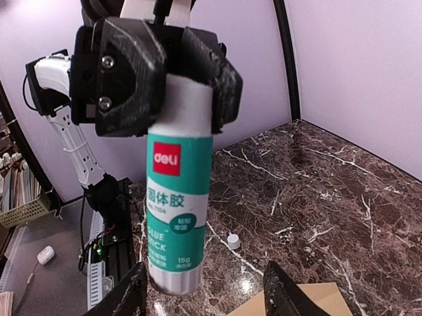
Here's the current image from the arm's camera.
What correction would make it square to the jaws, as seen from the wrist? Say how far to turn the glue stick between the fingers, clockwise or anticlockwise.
turn it 6 deg anticlockwise
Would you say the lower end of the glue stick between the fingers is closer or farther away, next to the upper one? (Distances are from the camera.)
farther away
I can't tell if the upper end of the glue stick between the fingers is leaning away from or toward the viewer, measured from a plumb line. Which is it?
away from the viewer
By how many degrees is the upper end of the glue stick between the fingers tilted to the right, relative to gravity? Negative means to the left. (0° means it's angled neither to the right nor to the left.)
24
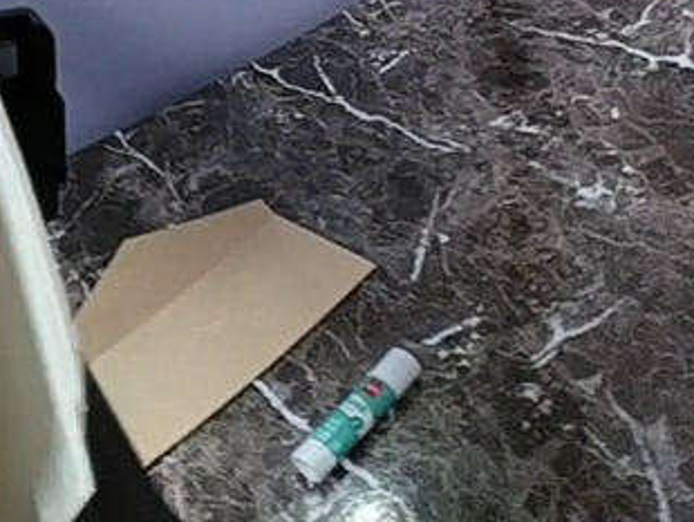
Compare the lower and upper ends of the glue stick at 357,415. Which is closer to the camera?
the lower end
